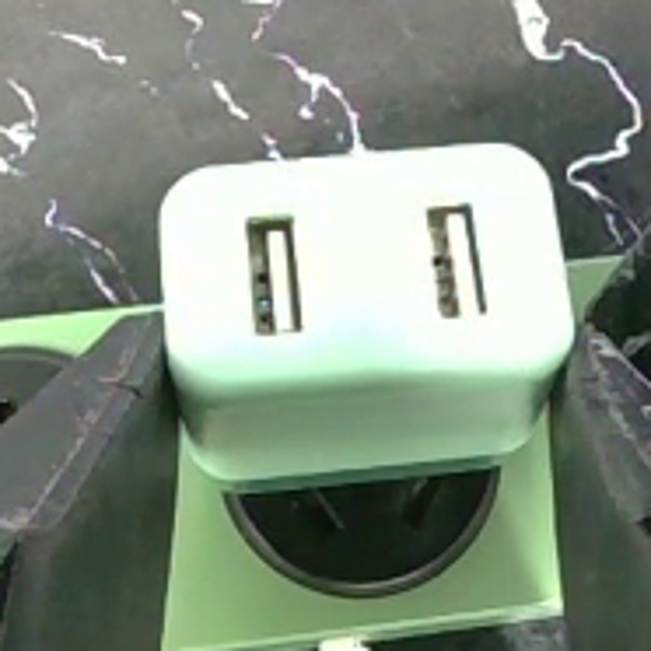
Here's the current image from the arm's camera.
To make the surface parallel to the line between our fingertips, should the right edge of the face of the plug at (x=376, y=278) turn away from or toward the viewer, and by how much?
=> turn it 3 deg toward the viewer
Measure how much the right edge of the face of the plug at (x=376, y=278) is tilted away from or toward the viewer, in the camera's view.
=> 3 deg away from the viewer
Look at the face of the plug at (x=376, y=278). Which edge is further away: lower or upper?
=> the upper edge
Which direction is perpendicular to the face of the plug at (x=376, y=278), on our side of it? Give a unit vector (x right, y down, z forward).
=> (0.01, -0.30, -0.95)
